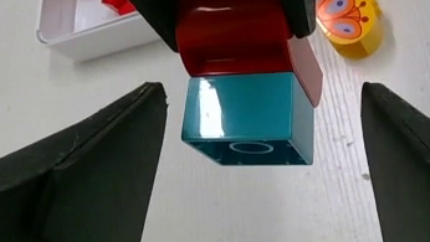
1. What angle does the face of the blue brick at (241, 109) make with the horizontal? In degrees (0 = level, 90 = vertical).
7°
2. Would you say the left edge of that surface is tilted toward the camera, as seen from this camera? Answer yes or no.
no
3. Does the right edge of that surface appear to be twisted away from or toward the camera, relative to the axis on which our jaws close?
toward
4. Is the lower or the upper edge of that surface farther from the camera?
the upper edge
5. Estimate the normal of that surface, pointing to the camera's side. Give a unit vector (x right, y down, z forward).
[-0.36, -0.21, -0.91]
